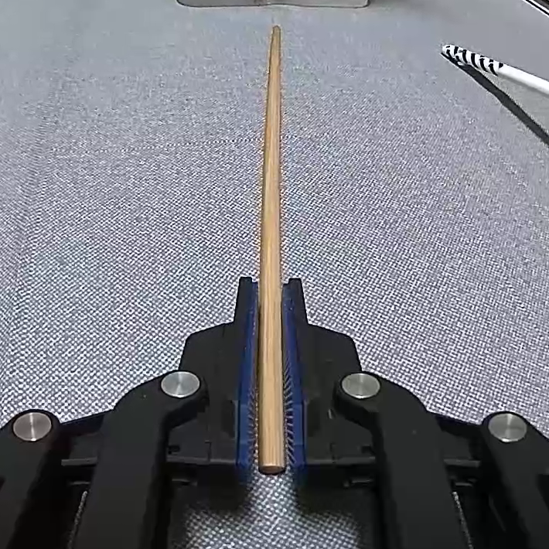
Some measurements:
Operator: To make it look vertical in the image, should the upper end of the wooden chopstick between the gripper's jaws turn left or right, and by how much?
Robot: turn it 1° left
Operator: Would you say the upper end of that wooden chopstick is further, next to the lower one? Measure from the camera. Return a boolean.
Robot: true
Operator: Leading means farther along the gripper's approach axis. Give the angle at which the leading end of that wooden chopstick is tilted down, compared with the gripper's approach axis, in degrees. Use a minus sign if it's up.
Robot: -22
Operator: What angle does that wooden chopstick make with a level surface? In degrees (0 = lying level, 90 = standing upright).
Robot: 3°
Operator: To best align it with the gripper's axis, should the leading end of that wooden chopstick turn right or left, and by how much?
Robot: turn it 1° left
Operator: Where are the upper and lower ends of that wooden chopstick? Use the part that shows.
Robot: (273, 26) and (269, 475)
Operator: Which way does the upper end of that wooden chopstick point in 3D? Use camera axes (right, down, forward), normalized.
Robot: (0.00, -0.76, 0.65)
